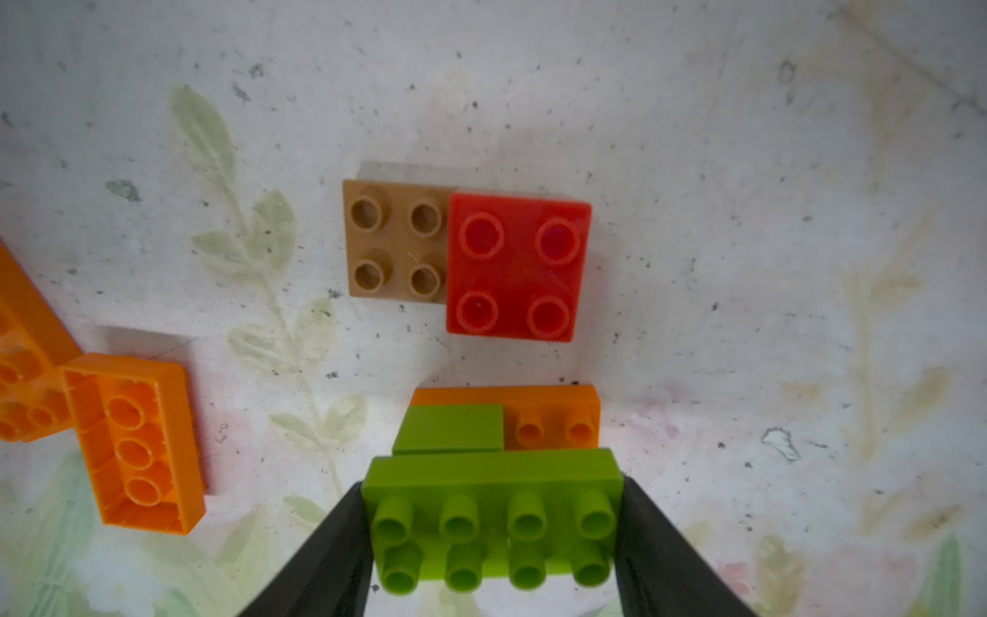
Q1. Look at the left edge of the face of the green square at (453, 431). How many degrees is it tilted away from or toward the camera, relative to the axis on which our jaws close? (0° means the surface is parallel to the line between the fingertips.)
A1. Away by 2°

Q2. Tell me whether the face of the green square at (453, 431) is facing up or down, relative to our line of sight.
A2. Up

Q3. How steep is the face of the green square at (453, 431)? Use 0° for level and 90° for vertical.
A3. 89°

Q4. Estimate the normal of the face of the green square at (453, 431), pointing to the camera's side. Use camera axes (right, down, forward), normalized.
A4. (-0.02, -0.93, -0.36)

